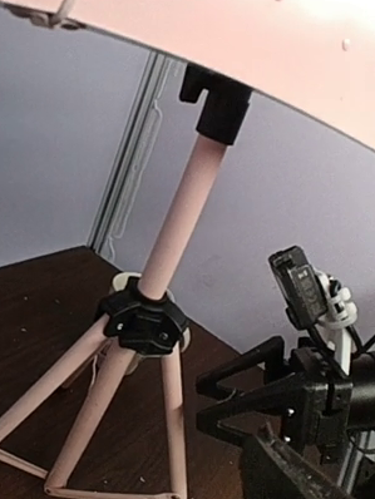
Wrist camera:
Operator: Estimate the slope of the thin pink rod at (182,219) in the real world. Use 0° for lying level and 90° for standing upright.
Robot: 88 degrees
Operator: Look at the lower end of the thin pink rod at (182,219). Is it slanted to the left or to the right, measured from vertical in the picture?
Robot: left
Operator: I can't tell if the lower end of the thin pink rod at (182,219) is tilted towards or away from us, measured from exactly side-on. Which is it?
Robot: away
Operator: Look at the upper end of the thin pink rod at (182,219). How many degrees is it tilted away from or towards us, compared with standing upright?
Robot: away by 1 degree
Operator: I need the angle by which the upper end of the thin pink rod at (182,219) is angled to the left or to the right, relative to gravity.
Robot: right by 2 degrees
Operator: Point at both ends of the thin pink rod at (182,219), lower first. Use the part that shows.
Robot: (146,296) and (215,141)
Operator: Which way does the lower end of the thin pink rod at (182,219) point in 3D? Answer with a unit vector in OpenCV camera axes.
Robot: (-0.41, 0.84, 0.35)
